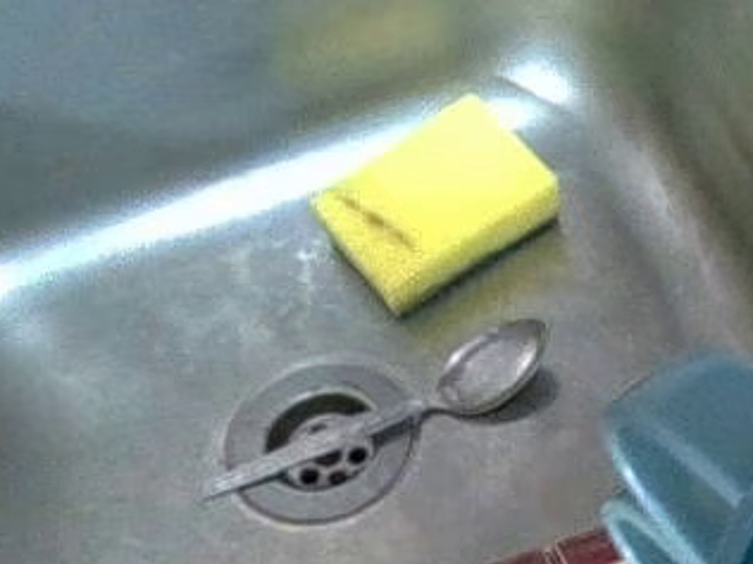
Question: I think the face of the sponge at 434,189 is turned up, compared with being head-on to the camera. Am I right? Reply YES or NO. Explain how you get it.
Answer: Normal (right, down, forward): x=-0.21, y=-0.54, z=-0.81
Result: YES

